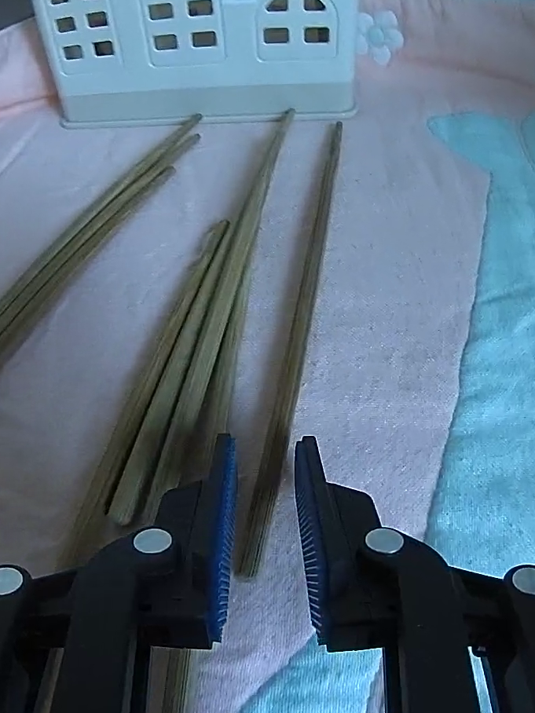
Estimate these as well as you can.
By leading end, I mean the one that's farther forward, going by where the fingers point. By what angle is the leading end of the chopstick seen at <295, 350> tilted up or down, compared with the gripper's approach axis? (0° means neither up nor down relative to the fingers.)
36° up
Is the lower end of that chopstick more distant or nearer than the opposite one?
nearer
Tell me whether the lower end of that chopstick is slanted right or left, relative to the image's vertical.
left
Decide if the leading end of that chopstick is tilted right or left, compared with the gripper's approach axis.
right
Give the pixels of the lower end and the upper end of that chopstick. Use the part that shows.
<246, 577> and <339, 122>
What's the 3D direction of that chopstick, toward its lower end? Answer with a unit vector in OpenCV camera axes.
(-0.20, 0.80, -0.57)
